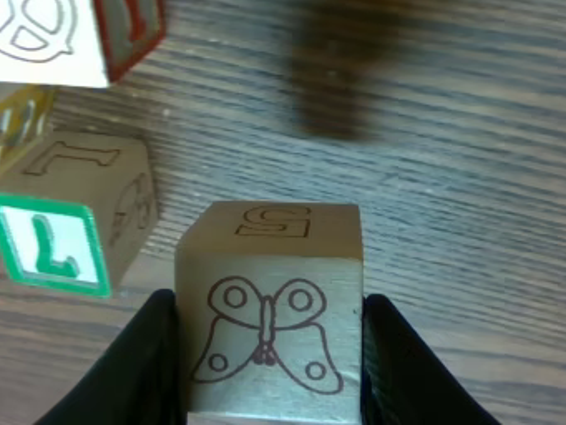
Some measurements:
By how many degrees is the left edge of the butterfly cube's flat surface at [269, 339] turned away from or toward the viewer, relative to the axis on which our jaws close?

3° away

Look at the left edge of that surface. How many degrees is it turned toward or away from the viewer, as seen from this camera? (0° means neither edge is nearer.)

5° away

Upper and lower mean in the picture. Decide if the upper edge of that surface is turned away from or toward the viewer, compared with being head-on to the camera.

toward

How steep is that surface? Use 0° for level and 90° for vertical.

28°

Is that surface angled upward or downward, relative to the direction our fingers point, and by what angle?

22° up

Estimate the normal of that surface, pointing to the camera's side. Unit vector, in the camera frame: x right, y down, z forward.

x=-0.06, y=0.20, z=-0.98

